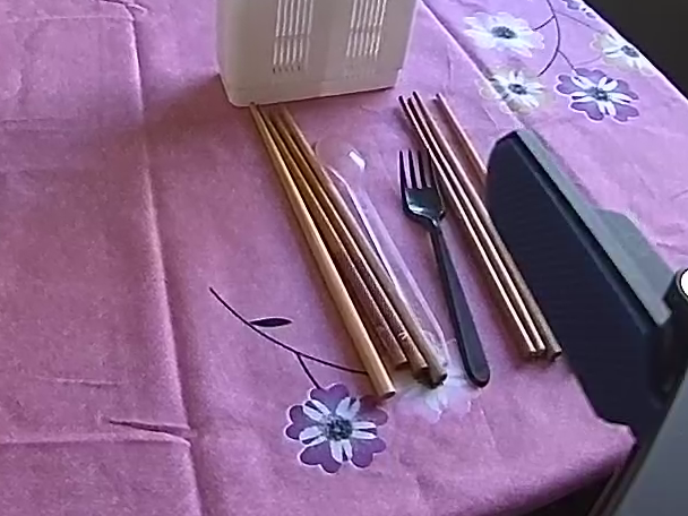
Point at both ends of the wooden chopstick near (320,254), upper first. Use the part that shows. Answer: (254,109) and (386,397)
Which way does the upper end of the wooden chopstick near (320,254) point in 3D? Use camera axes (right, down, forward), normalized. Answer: [-0.36, -0.74, 0.56]
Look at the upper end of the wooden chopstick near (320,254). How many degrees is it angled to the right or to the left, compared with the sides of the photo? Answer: 25 degrees left
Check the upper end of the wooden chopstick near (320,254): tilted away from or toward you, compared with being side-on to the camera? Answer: Away
